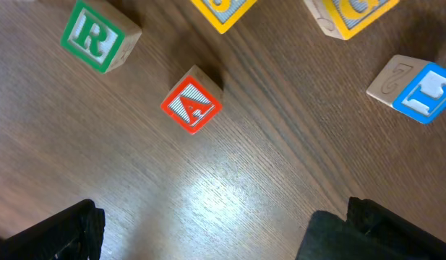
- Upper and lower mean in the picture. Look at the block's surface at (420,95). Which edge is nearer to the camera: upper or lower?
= Upper.
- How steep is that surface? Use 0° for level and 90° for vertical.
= 0°.
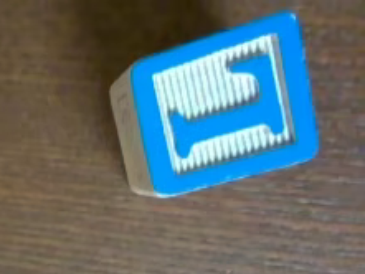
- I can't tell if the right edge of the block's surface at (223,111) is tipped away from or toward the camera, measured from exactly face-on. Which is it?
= Away.
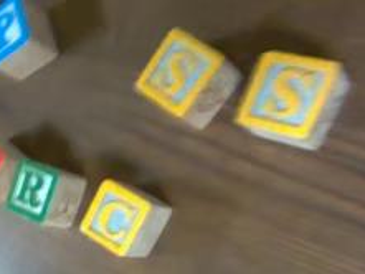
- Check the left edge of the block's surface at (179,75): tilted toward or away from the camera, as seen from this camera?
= Away.
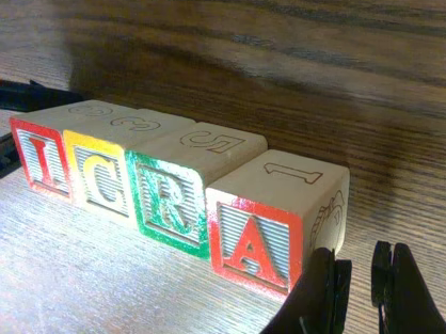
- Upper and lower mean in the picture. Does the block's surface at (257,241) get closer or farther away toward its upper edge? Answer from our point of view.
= Closer.
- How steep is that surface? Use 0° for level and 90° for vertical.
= 1°.
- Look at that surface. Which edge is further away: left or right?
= Left.
